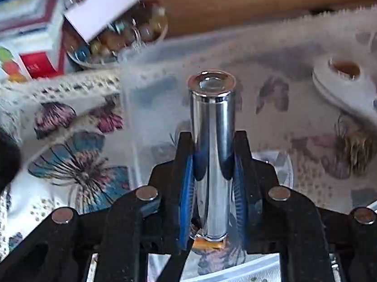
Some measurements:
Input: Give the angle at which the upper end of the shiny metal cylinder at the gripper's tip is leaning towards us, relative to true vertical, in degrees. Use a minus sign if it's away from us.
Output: -22
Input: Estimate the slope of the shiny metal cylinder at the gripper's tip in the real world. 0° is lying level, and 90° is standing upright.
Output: 68°.
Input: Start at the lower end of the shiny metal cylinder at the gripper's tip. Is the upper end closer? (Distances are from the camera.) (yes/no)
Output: Yes.
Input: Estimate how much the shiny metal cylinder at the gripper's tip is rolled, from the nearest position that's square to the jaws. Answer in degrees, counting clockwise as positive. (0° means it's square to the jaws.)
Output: 0
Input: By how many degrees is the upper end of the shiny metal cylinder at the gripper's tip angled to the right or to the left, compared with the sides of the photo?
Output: 0°.
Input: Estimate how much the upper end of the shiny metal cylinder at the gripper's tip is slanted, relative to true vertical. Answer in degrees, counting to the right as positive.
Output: 1
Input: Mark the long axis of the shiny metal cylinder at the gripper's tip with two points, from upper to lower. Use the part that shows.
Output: column 213, row 70 and column 212, row 241
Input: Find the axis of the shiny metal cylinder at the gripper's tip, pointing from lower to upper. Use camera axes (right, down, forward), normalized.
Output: (-0.04, -0.81, -0.59)
